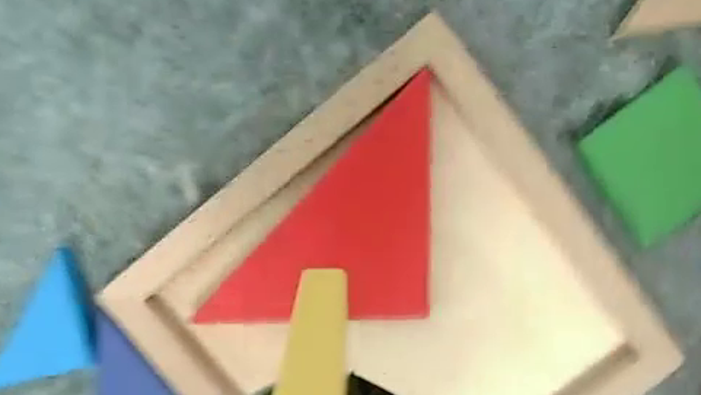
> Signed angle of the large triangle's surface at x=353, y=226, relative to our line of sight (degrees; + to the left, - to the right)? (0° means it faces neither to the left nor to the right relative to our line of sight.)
1
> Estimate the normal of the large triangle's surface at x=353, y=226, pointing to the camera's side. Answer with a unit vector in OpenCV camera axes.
[-0.02, -0.03, -1.00]
